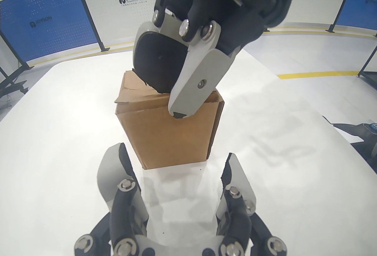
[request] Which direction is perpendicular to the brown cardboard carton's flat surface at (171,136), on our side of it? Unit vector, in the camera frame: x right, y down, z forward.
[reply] (0.17, 0.60, -0.78)
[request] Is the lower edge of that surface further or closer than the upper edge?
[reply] Further.
